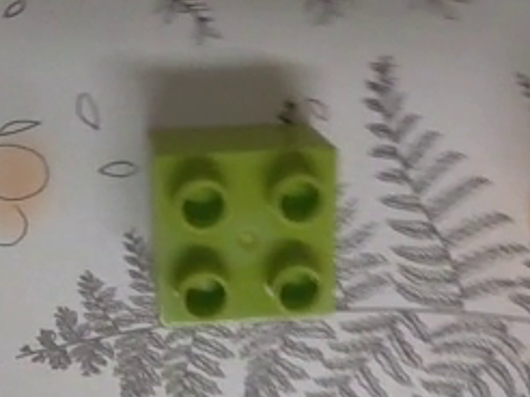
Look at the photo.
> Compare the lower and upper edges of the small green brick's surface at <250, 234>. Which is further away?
Lower
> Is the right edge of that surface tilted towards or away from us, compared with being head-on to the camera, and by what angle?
Away by 10°
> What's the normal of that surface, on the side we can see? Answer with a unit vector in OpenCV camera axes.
(0.19, 0.25, -0.95)
